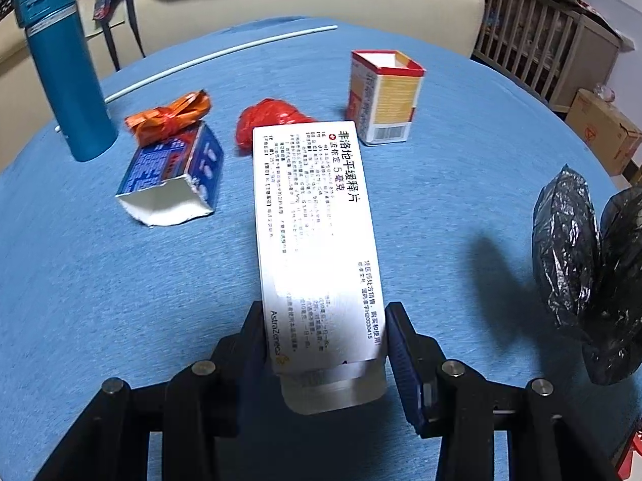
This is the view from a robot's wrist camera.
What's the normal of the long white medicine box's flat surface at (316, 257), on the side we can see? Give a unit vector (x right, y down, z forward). (0.11, -0.20, -0.97)
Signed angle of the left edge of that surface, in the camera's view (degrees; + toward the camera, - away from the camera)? 5
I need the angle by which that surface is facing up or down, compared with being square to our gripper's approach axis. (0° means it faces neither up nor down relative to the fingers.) up by 29°
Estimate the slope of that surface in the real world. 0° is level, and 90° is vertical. 24°
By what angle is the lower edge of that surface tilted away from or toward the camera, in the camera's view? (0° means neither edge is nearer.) toward the camera by 9°
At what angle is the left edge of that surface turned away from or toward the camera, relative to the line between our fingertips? toward the camera by 6°
